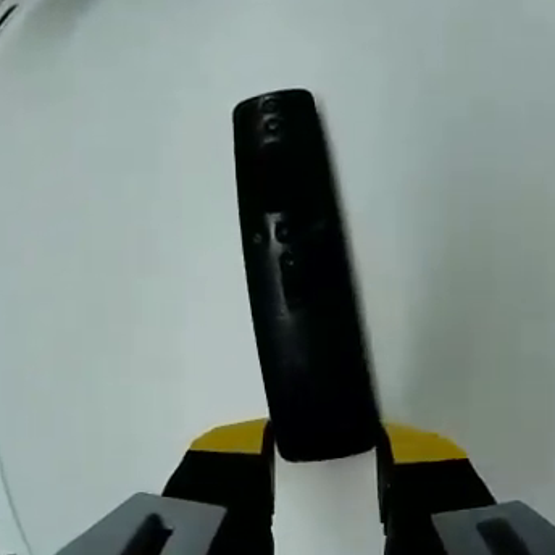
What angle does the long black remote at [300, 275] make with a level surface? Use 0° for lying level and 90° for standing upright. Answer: 2°
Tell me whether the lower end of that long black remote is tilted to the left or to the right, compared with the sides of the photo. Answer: right
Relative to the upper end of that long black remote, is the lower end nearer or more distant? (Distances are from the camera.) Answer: nearer
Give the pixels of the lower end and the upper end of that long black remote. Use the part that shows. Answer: [334, 458] and [273, 92]
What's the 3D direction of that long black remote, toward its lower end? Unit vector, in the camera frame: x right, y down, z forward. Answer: [0.15, 0.98, -0.12]
